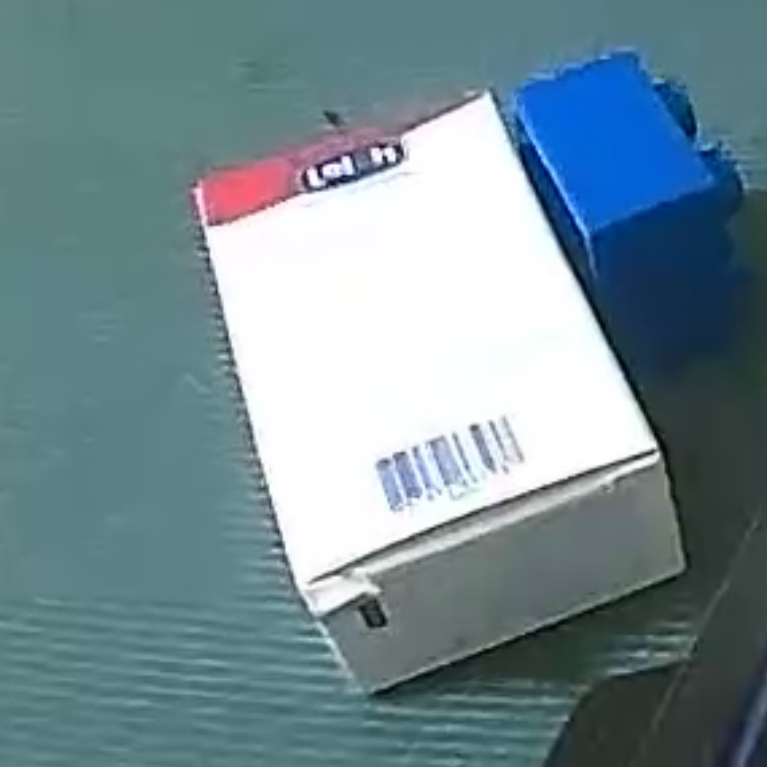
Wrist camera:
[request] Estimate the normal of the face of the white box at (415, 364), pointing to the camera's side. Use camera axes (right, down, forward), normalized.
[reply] (-0.27, -0.64, -0.72)
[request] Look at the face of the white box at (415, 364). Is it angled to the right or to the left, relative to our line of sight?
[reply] left
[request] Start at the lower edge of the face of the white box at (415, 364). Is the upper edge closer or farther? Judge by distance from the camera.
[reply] farther
